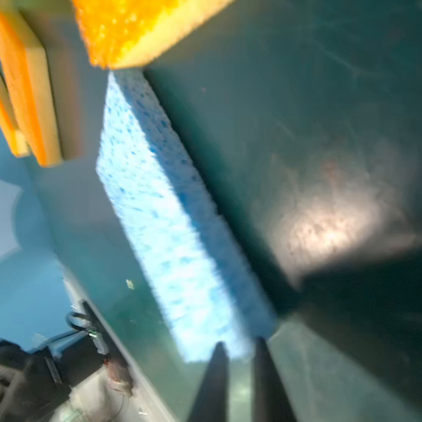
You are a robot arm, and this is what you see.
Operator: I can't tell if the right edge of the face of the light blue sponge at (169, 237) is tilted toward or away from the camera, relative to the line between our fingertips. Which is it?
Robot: Toward
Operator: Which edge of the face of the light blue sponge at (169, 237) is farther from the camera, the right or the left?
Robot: Left
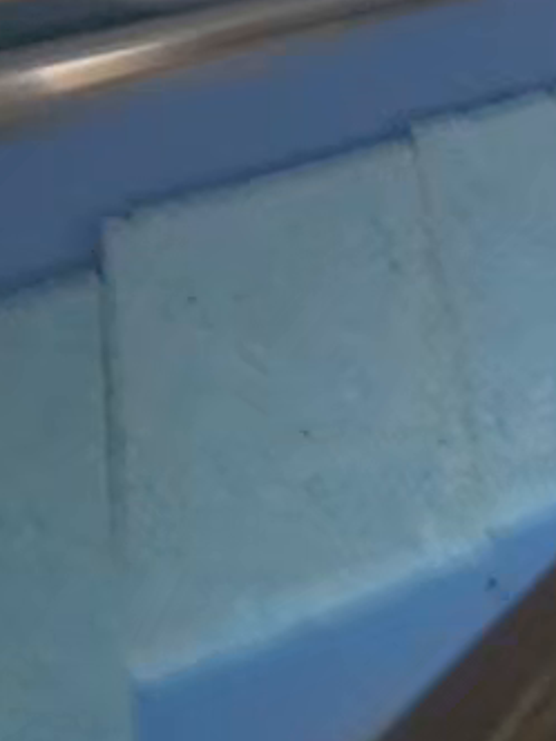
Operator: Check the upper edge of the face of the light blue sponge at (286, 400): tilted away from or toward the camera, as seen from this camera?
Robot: Away
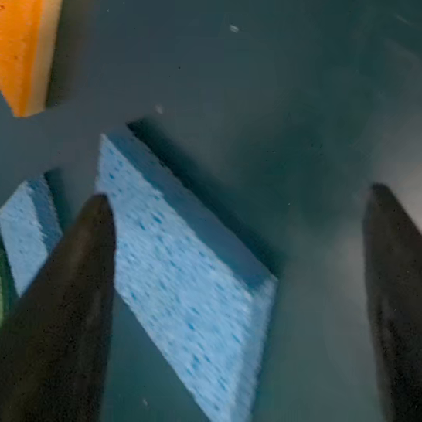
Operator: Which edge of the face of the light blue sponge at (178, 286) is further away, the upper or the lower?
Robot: Lower
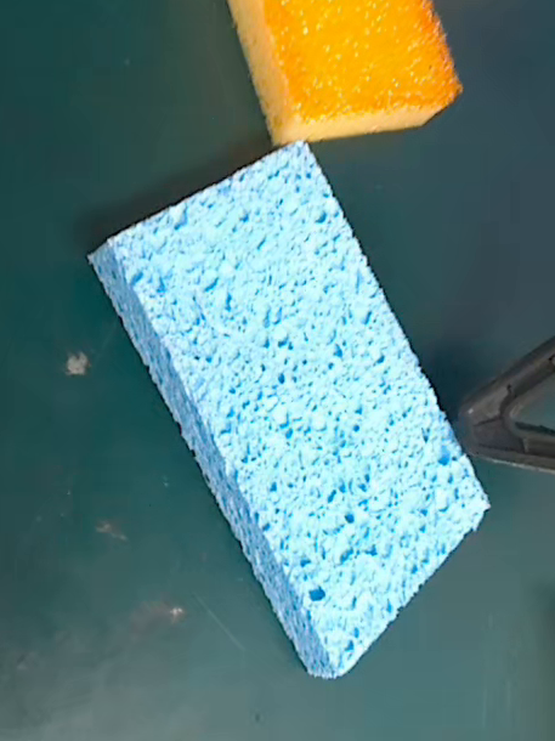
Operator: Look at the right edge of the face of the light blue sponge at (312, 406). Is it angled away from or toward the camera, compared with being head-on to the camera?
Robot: Away
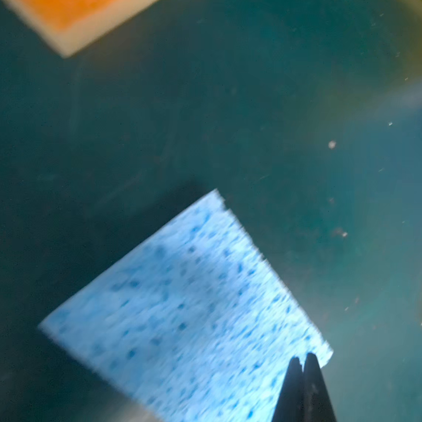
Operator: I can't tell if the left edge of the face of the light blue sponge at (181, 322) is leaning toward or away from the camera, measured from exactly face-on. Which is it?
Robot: Toward
